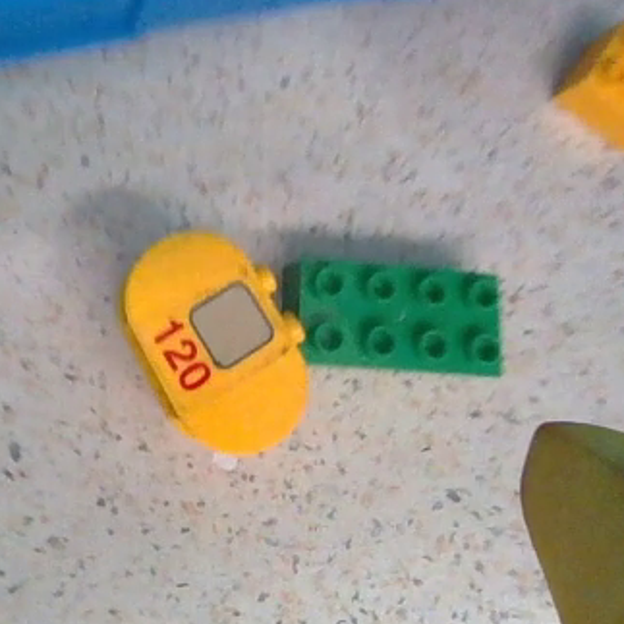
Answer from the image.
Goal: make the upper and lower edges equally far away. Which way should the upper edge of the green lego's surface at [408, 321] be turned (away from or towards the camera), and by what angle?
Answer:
turn it 8 degrees towards the camera
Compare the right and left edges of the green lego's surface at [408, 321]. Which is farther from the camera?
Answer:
right
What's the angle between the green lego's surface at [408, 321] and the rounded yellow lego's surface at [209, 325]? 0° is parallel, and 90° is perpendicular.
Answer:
3 degrees
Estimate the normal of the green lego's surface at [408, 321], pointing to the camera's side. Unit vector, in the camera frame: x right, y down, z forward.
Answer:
x=0.31, y=-0.14, z=-0.94
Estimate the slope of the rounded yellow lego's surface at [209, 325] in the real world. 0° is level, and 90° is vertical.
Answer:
0 degrees
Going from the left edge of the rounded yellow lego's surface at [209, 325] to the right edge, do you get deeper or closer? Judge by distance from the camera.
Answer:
deeper
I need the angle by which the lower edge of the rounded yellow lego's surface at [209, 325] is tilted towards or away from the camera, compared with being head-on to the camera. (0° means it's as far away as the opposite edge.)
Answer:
3 degrees towards
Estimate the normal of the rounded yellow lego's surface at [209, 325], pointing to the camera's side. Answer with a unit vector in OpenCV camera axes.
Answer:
x=0.31, y=-0.08, z=-0.95
